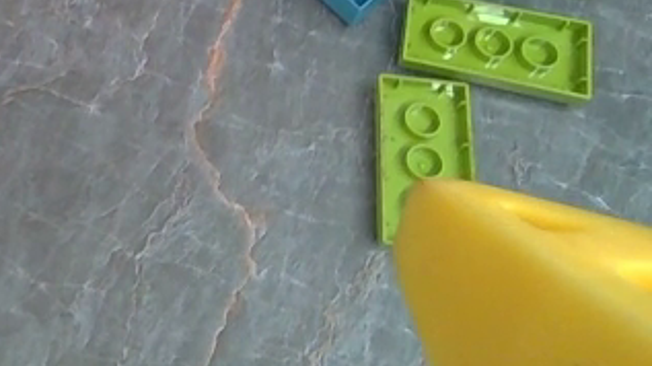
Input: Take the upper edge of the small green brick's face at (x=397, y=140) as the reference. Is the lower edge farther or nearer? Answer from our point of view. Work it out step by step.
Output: Normal (right, down, forward): x=0.19, y=-0.21, z=-0.96
Result: Nearer
